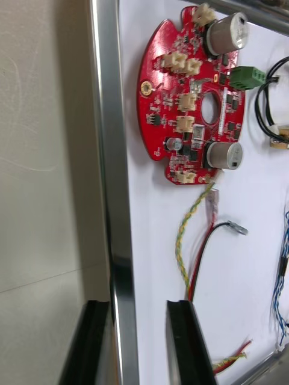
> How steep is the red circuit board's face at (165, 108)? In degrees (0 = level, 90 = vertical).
3°
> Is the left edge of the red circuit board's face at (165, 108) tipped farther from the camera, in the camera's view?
No
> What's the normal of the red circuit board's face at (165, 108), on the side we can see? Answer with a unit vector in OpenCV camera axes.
x=0.56, y=0.18, z=-0.81
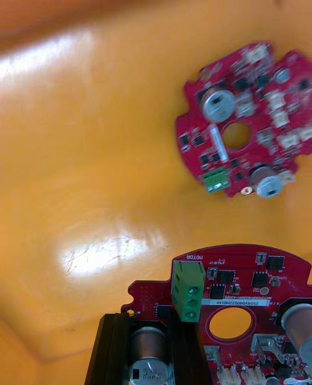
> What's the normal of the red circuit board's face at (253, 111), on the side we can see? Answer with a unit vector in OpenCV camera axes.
x=-0.03, y=0.53, z=-0.85
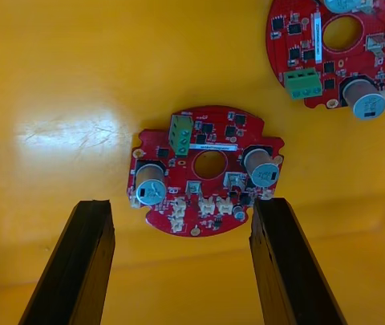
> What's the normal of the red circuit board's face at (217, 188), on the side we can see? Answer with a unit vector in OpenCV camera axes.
x=0.16, y=0.56, z=-0.82
